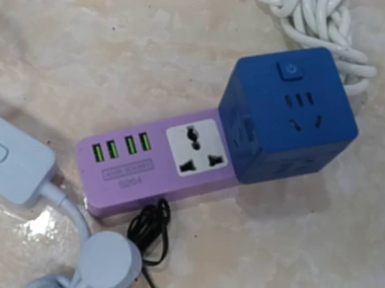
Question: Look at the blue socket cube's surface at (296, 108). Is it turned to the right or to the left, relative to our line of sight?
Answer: Right

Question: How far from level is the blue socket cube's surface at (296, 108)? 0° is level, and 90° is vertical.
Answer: 1°

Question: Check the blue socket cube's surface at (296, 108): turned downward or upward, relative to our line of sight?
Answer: Up

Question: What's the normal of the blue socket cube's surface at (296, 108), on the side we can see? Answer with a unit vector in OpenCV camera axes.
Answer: (0.18, -0.34, -0.93)

